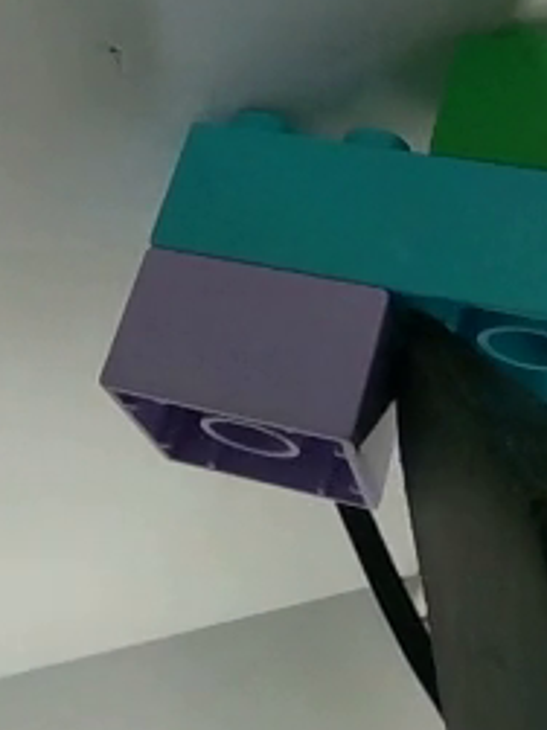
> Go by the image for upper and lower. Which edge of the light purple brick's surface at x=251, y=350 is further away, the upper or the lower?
upper
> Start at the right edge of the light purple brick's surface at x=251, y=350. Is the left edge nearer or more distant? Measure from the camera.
more distant
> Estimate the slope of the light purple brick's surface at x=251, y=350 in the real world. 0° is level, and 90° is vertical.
89 deg
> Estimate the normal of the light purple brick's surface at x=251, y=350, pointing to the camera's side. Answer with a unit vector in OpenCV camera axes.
(-0.17, -0.36, -0.92)
